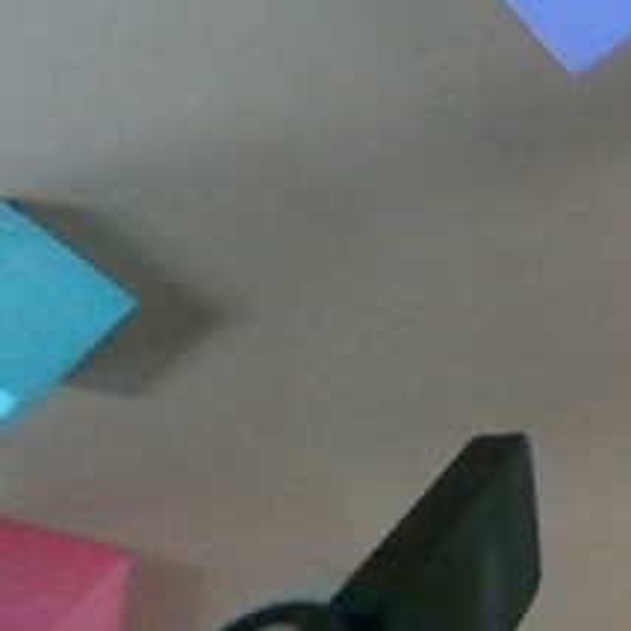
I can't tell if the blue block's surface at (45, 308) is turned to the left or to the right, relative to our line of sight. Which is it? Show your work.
Normal (right, down, forward): x=0.50, y=-0.50, z=-0.71
Result: Right

